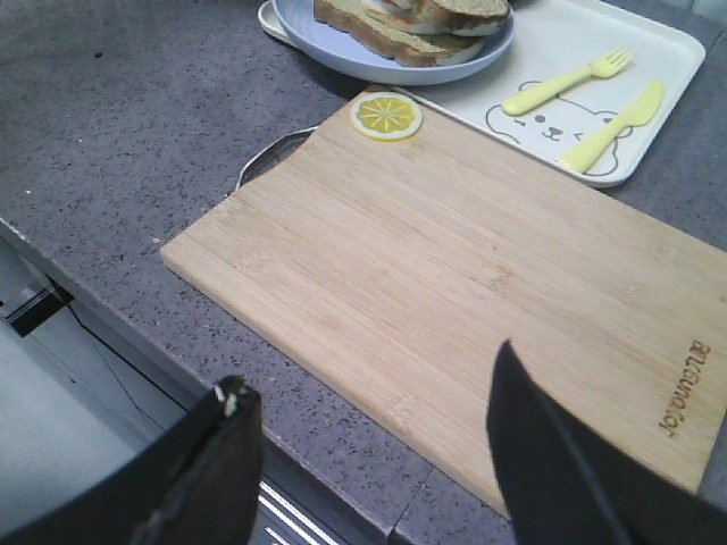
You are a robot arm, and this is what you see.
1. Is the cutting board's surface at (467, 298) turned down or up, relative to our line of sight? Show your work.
Normal (right, down, forward): x=0.05, y=-0.58, z=-0.81
Result: Up
